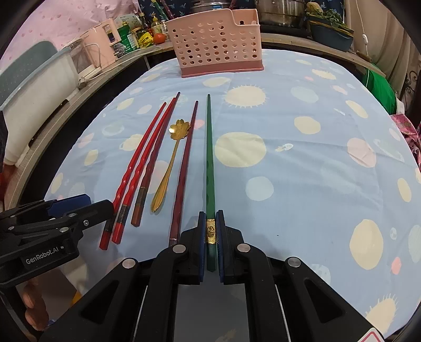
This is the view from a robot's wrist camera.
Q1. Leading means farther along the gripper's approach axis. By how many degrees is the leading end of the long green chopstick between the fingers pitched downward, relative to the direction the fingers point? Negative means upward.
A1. -38

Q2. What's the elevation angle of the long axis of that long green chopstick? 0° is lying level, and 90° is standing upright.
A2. 3 degrees

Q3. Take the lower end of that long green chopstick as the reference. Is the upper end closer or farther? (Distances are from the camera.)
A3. farther

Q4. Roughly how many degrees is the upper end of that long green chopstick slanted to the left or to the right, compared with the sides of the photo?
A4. 1 degree left

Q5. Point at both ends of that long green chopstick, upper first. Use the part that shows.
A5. 208,94 and 211,271

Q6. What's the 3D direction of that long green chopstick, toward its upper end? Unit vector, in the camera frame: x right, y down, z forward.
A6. (-0.02, -0.78, 0.63)

